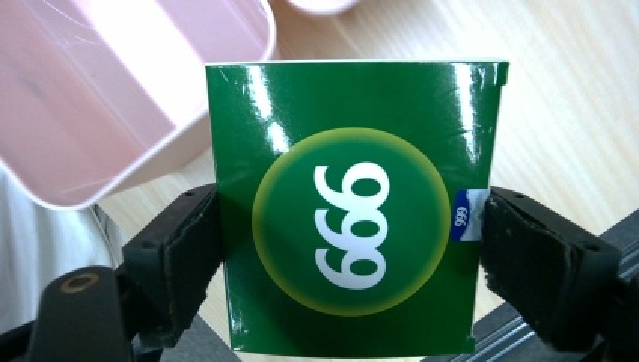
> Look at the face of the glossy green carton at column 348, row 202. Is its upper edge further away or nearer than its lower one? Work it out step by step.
Normal (right, down, forward): x=-0.04, y=0.22, z=-0.97
Result: Nearer.
